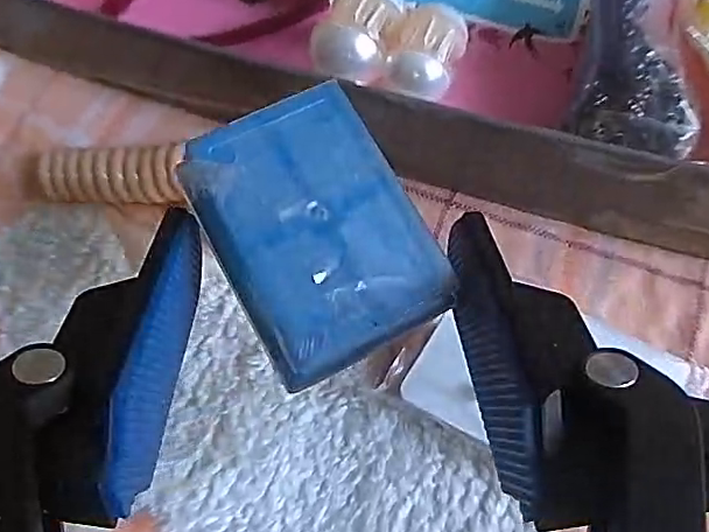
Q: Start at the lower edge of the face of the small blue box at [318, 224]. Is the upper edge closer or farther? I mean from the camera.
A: Farther
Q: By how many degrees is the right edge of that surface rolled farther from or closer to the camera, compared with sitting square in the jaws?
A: Closer by 5°
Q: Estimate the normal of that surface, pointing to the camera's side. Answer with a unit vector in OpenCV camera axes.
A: [-0.05, -0.17, -0.98]
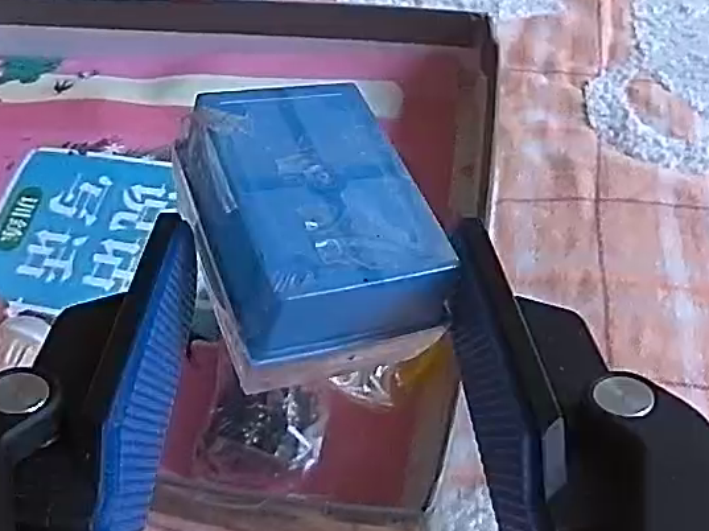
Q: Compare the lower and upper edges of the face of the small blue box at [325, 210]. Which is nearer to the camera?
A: Lower
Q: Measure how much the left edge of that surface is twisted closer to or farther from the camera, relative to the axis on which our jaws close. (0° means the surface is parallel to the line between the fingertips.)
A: 0°
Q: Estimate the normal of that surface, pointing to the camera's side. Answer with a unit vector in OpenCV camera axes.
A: [0.04, -0.51, -0.86]
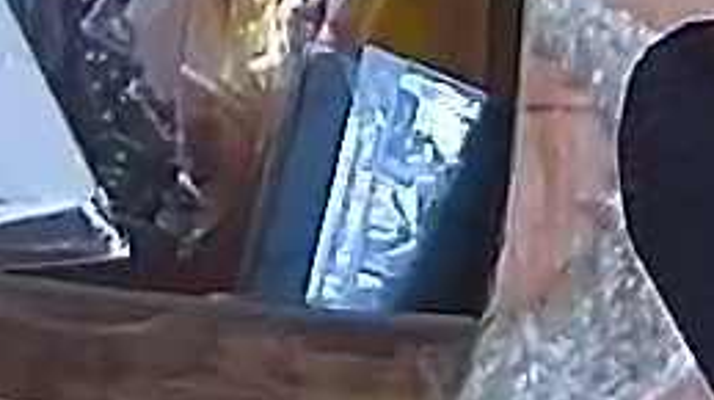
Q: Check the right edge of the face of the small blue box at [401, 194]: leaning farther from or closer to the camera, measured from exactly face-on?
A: Farther
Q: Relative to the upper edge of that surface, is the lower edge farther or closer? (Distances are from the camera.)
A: Closer
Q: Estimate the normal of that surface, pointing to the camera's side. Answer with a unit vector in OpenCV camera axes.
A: [0.52, -0.16, -0.84]
